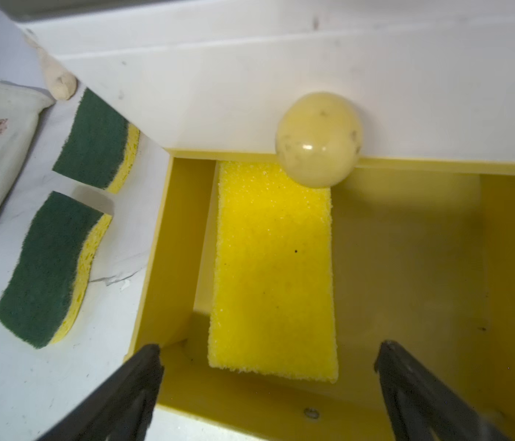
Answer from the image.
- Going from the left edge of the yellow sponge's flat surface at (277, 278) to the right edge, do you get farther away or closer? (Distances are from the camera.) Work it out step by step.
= Normal (right, down, forward): x=-0.24, y=-0.14, z=-0.96
Result: closer
